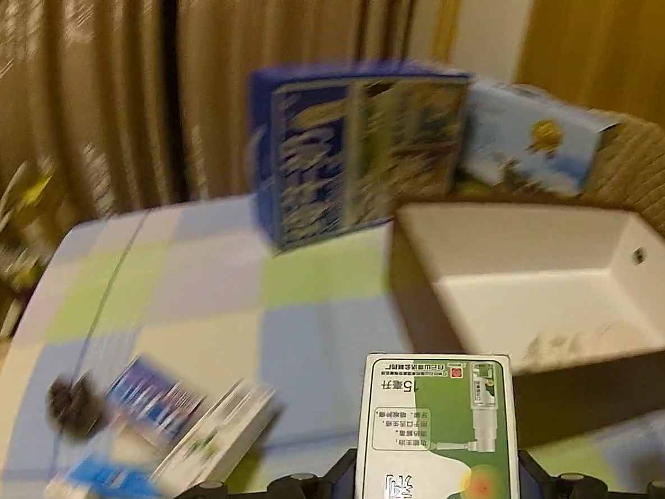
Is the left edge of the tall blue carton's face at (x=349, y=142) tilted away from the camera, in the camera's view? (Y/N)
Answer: N
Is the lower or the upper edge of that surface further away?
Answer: lower
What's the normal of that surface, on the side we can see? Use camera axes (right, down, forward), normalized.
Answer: [0.46, 0.50, -0.74]
